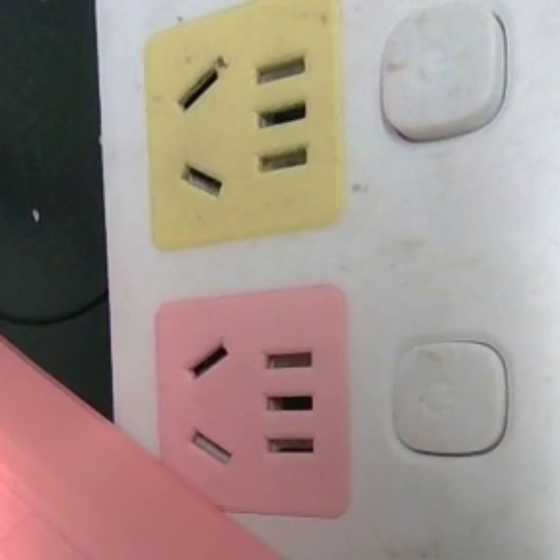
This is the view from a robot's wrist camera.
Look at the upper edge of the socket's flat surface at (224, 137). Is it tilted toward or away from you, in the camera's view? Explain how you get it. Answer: Normal (right, down, forward): [-0.45, -0.08, -0.89]
Result: away from me
